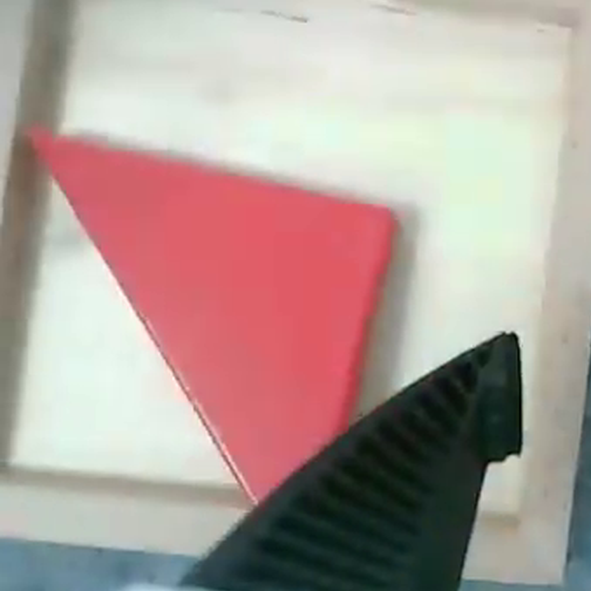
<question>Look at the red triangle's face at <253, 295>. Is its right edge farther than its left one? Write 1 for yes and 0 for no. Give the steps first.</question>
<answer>Normal (right, down, forward): (-0.24, -0.01, -0.97)
Result: 0</answer>
